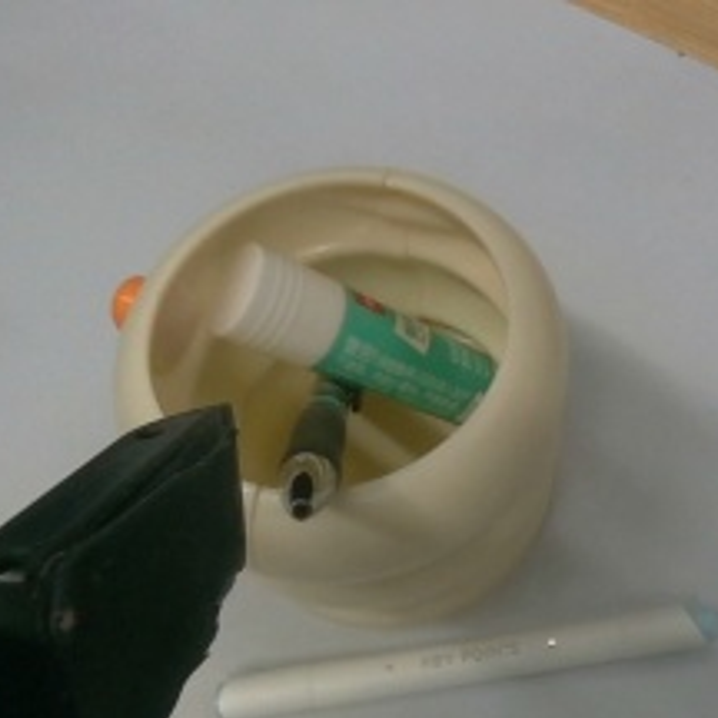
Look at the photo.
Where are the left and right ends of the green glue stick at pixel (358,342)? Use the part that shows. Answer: (223,284) and (484,395)
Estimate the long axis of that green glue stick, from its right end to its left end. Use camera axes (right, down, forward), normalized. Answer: [-0.82, -0.34, -0.47]
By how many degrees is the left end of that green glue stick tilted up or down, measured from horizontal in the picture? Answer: Up by 23°
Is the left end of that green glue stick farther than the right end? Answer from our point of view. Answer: No
